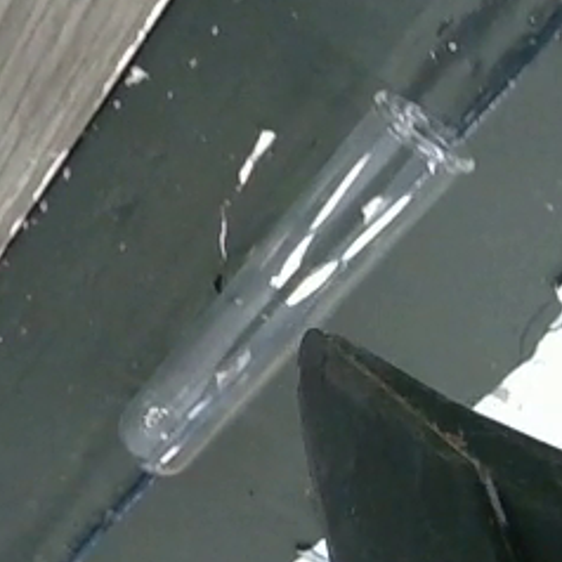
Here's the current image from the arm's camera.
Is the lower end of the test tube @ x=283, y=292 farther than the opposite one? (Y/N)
Y
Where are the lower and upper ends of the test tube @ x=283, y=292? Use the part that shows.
x=140, y=462 and x=430, y=116
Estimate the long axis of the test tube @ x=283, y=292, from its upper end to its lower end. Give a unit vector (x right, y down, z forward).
x=-0.58, y=0.71, z=0.39
